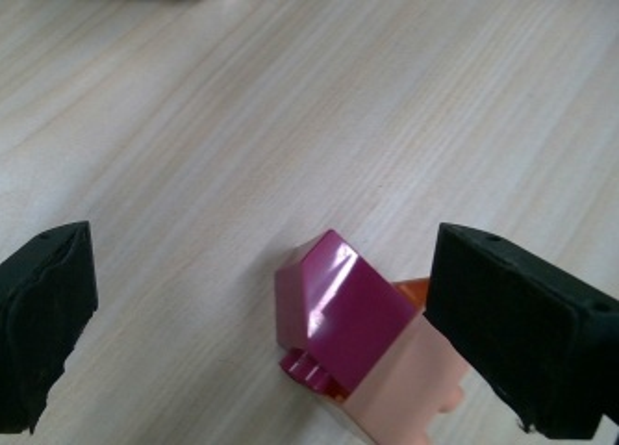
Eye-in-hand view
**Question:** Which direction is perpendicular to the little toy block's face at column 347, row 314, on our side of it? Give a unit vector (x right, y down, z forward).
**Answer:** [0.26, -0.23, -0.94]

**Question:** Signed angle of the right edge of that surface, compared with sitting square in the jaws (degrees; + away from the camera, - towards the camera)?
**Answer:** 4

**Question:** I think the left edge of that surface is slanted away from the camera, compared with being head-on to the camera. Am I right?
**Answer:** No

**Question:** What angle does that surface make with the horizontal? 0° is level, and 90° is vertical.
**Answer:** 2°

